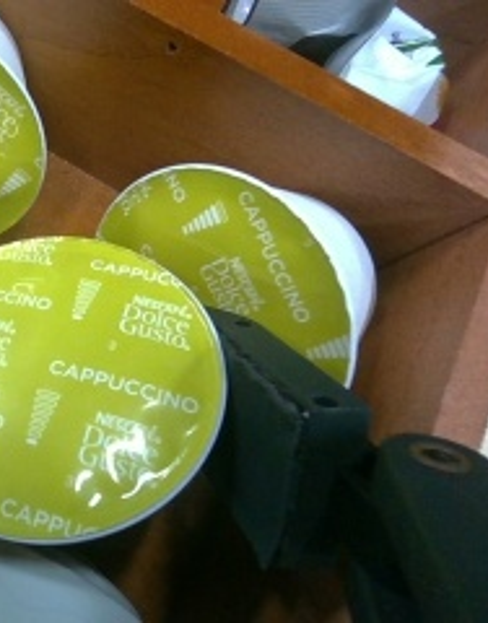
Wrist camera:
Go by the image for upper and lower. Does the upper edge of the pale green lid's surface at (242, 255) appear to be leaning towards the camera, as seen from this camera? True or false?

true

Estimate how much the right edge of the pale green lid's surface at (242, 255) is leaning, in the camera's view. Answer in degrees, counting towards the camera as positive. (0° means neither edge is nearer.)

21

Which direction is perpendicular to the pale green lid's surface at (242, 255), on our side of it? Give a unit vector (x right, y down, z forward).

x=-0.36, y=0.32, z=-0.88

